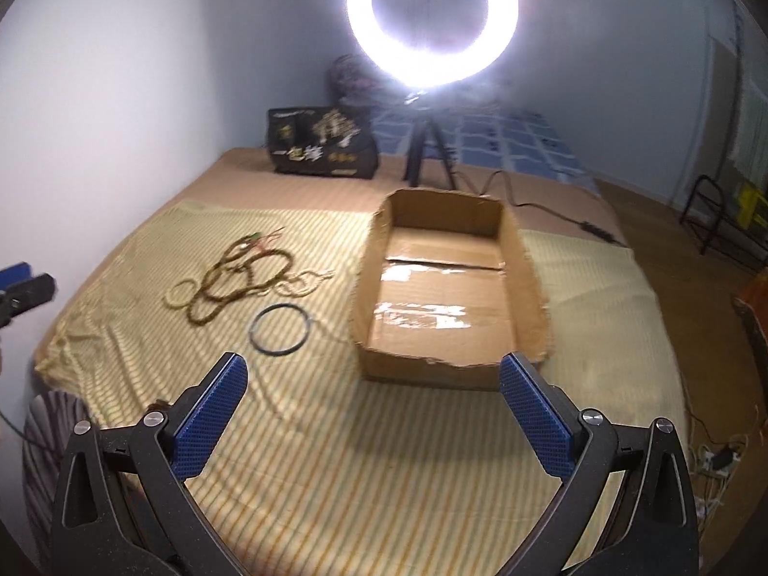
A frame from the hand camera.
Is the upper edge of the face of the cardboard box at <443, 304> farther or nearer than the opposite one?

farther

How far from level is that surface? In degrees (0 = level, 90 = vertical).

0°

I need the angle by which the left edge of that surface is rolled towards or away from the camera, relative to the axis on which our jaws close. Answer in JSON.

{"direction": "away", "degrees": 2}

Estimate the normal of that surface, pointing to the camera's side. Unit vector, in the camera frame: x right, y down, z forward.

x=0.00, y=-0.69, z=-0.72

